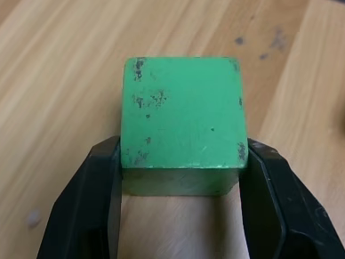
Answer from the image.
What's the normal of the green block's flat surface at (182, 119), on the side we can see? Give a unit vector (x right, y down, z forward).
(0.05, -0.34, -0.94)

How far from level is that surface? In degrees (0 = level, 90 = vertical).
5°

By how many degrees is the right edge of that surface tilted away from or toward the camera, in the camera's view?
5° away from the camera

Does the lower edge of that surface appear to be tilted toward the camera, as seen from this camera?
yes

